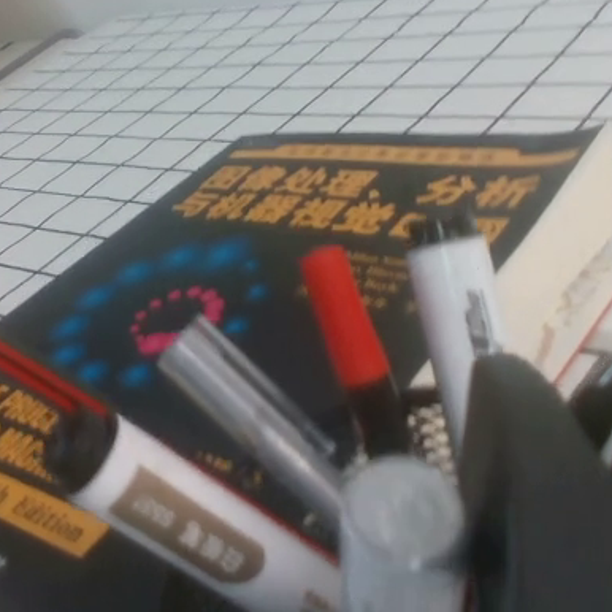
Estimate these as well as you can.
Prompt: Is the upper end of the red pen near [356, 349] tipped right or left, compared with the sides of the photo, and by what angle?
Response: 21 degrees left.

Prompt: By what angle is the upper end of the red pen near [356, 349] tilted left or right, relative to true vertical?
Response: 4 degrees left.

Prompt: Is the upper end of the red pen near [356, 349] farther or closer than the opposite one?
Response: Closer.

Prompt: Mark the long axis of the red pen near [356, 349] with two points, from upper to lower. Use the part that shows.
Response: [317, 248] and [396, 454]

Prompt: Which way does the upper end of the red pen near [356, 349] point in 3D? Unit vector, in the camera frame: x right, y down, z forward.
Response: x=-0.35, y=-0.91, z=-0.21

